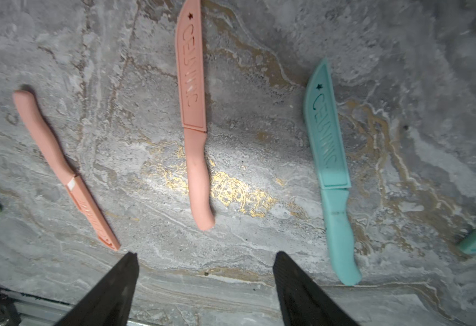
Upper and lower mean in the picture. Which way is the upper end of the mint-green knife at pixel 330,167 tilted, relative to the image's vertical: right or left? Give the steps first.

Ends: upper 314,62; lower 347,285
Result: Left.

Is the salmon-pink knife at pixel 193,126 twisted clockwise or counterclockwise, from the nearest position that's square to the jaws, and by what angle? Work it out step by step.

Ends: upper 185,0; lower 200,230
Axis, lower to upper (right, down, forward): (0.00, -0.95, -0.31)
Fingers: (-0.14, -0.46, 0.88)
Result: 3° counterclockwise.

